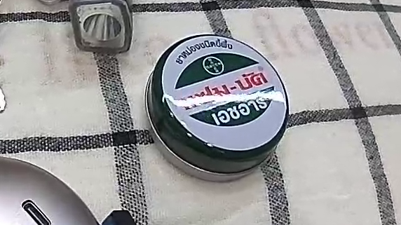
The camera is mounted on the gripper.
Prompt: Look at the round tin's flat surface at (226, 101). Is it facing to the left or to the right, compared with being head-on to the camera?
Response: to the right

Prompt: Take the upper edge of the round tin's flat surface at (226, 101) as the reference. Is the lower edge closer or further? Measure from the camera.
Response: closer

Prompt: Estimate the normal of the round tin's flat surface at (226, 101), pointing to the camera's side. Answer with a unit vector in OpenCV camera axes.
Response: (0.27, -0.51, -0.82)

